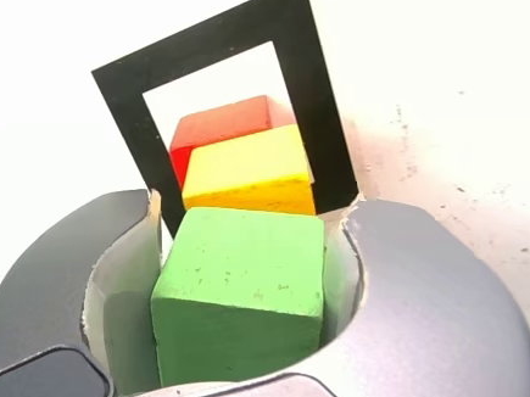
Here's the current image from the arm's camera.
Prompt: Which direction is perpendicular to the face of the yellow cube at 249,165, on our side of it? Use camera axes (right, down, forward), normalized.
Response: x=-0.19, y=-0.82, z=-0.55

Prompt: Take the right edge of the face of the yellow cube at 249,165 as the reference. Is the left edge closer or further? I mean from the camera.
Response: further

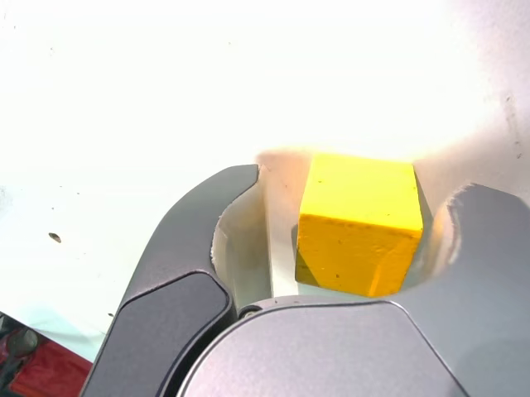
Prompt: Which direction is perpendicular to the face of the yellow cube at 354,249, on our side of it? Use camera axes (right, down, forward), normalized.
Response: x=-0.27, y=0.55, z=-0.79

